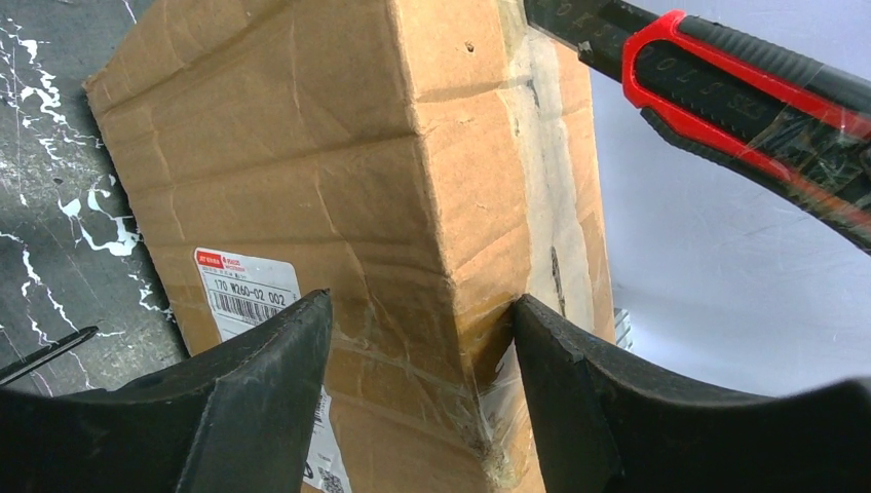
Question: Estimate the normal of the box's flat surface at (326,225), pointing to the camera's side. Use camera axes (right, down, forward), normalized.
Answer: (-0.59, 0.32, -0.74)

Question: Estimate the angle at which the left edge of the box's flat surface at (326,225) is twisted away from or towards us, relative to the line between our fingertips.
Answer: Away by 37°.

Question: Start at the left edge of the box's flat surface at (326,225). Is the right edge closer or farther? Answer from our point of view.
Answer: Closer.

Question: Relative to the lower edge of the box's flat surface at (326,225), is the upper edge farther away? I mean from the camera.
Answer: No.

